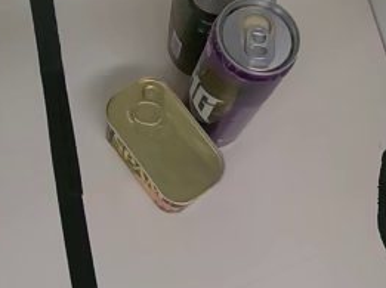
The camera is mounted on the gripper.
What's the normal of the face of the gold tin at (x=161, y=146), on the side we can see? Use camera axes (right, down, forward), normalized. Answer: x=0.12, y=-0.28, z=-0.95
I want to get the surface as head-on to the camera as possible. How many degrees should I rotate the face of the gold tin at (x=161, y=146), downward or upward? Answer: Turn it 16 degrees down
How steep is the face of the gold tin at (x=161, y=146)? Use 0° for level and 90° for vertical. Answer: 3 degrees
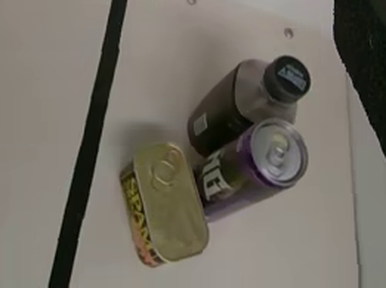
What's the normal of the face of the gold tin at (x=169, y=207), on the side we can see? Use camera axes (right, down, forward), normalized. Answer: x=0.37, y=-0.30, z=-0.88
